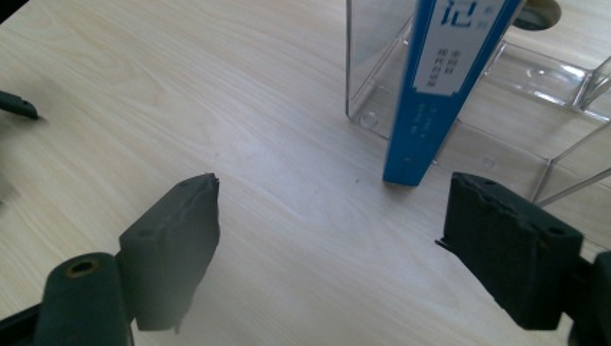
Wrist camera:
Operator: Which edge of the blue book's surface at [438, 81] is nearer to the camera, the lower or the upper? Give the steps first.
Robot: Normal (right, down, forward): x=-0.24, y=0.91, z=-0.33
Result: upper
